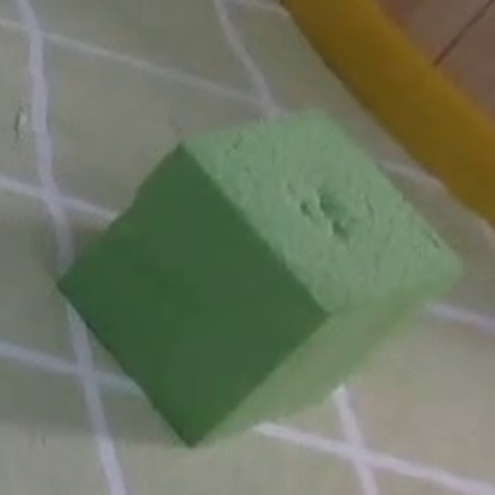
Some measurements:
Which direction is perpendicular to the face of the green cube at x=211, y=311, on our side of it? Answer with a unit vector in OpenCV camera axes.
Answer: x=-0.57, y=0.17, z=-0.80
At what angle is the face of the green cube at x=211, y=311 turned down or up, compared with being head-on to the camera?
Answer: down by 14°
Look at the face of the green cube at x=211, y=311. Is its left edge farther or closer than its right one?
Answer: farther
